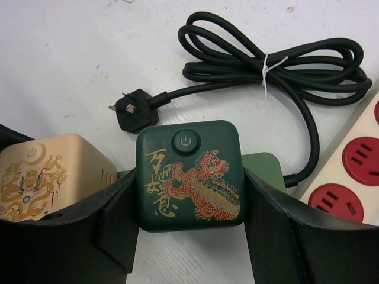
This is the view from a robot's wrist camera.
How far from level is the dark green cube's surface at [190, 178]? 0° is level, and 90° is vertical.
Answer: 5°
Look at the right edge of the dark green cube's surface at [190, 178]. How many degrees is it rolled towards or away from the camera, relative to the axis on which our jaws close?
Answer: 2° towards the camera
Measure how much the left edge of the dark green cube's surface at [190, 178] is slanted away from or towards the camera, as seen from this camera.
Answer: 3° away from the camera
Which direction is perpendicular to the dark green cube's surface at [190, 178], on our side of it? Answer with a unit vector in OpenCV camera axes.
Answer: [-0.06, -0.26, -0.96]
